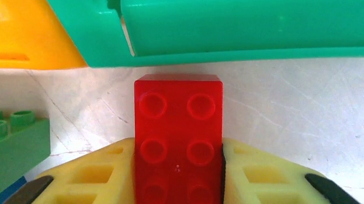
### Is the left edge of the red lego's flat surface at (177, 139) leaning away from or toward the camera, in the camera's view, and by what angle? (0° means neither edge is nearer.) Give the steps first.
Normal (right, down, forward): x=-0.02, y=0.22, z=-0.98
Result: 2° away from the camera

